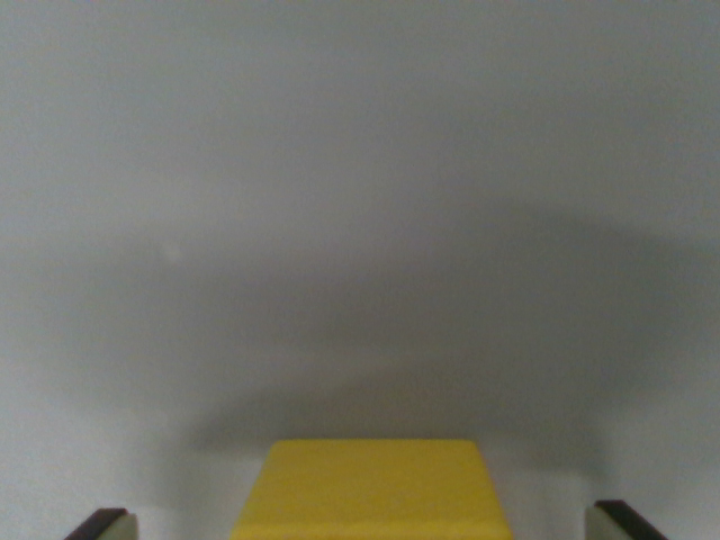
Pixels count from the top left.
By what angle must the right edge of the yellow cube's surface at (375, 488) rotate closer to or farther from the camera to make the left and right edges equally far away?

turn it closer to the camera by 1°

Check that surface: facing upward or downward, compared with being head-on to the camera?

up

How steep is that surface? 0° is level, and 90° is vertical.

90°

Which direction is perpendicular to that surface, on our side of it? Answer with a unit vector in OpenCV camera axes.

[0.00, -1.00, -0.07]

